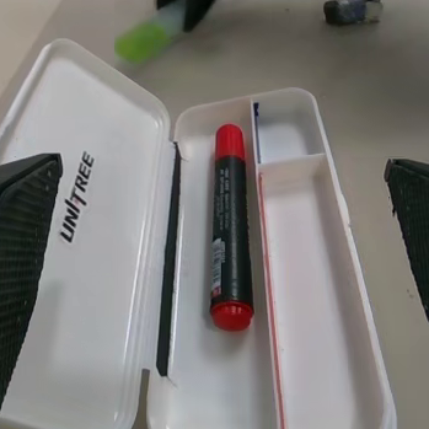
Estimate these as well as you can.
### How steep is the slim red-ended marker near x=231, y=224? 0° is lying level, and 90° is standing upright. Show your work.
Ends: lower x=232, y=330; upper x=230, y=124
Axis, upper to lower (right, down, forward): x=-0.02, y=0.75, z=-0.66
Up: x=-0.26, y=-0.63, z=-0.74
Result: 1 degree.

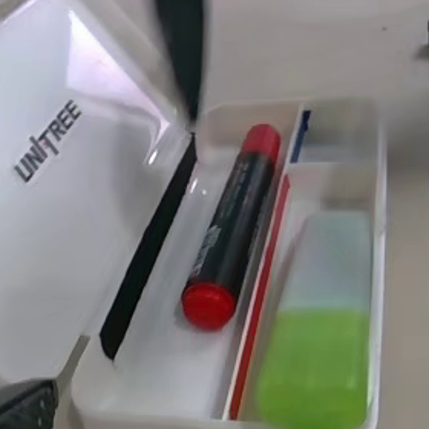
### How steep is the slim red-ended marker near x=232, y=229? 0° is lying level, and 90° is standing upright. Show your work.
Ends: upper x=267, y=124; lower x=198, y=327
Axis, lower to upper (right, down, forward): x=0.21, y=-0.54, z=0.81
Up: x=-0.16, y=-0.82, z=-0.54
Result: 2 degrees.

